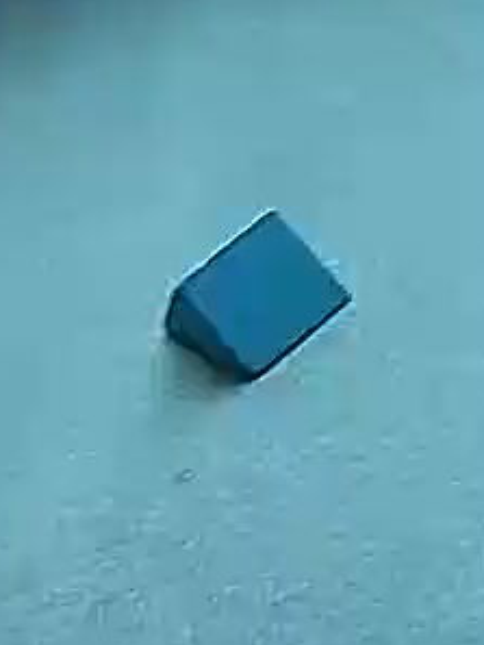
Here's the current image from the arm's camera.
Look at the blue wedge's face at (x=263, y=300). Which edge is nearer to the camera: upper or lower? the lower edge
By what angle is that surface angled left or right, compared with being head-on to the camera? right by 10°
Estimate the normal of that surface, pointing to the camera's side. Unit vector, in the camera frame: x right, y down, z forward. x=0.15, y=-0.32, z=-0.94
